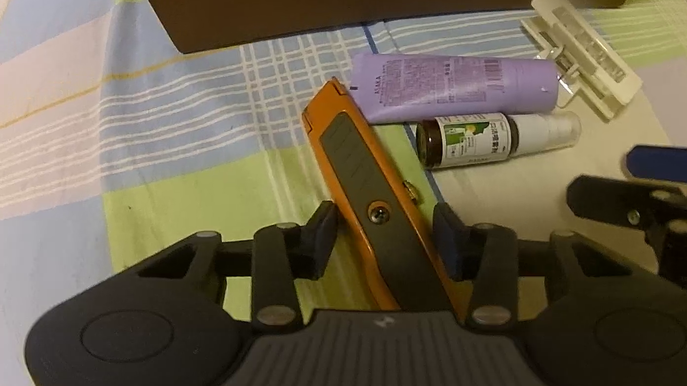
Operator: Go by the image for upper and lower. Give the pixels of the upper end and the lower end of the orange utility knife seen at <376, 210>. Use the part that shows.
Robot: <319, 84> and <436, 332>
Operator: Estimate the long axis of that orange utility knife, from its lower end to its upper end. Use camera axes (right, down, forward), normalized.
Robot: [-0.37, -0.86, 0.36]
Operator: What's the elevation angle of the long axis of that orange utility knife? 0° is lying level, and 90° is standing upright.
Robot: 7°
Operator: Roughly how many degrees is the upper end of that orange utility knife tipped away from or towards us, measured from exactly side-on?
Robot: away by 19°
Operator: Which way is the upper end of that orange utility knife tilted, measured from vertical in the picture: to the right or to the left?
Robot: left
